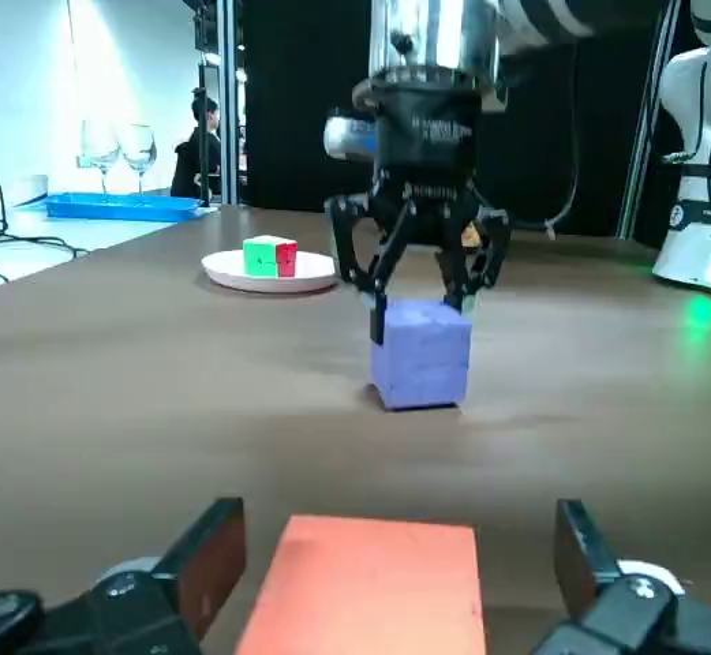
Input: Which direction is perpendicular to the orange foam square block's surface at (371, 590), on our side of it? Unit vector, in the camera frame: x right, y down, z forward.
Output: [0.03, -0.96, -0.29]
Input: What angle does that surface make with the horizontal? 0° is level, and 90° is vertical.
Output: 2 degrees
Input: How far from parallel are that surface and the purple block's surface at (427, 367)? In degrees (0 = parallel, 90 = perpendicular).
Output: 87 degrees
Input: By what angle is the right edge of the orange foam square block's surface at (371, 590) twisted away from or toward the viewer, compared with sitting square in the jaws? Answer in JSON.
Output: {"direction": "away", "degrees": 5}
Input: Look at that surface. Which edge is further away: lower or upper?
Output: the upper edge
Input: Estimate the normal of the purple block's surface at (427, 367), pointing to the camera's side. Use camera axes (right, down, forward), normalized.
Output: [0.19, 0.34, -0.92]
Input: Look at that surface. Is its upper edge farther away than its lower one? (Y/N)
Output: N
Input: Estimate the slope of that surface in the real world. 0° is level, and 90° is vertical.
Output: 89 degrees
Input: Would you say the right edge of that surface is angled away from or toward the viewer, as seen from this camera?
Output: away
